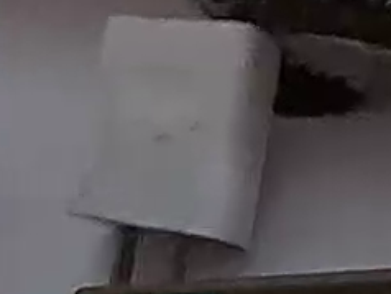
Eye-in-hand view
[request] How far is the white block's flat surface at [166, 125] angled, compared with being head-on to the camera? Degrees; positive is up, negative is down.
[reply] 16
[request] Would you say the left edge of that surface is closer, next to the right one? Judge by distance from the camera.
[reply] no
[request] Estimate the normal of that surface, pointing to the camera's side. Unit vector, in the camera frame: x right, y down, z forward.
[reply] (-0.44, -0.22, -0.87)
